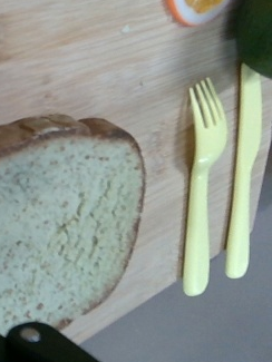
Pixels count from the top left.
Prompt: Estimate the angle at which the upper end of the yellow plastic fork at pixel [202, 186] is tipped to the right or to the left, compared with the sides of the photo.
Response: 5 deg right

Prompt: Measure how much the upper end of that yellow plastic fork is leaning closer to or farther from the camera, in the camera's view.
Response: 39 deg closer

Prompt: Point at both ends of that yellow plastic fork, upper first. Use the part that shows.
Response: [212, 78] and [191, 296]

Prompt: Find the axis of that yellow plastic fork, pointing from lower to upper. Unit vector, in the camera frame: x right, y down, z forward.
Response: [0.02, -0.80, -0.60]

